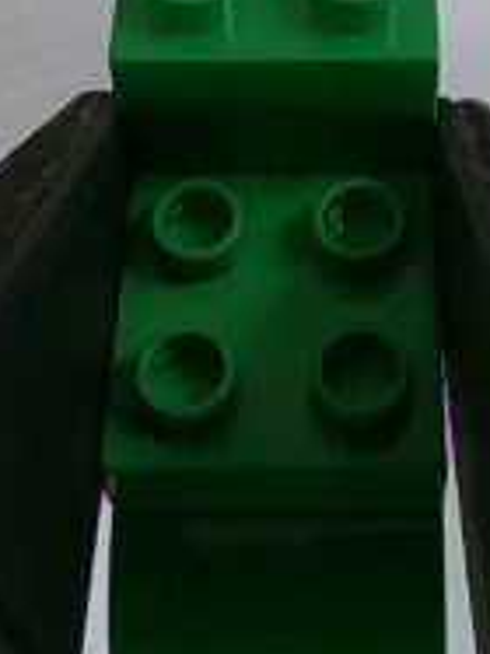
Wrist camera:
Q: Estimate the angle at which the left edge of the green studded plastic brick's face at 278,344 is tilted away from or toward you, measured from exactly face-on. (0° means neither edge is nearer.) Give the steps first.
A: Normal (right, down, forward): x=-0.03, y=-0.43, z=-0.90
Result: 1 deg away
